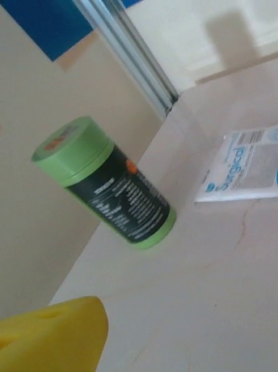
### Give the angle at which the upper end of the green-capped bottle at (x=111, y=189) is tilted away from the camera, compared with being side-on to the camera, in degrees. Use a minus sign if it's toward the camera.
-25

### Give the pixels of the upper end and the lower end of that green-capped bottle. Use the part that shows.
(x=55, y=131) and (x=161, y=240)

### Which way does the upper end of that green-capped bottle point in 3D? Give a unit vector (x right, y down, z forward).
(-0.58, -0.69, -0.44)

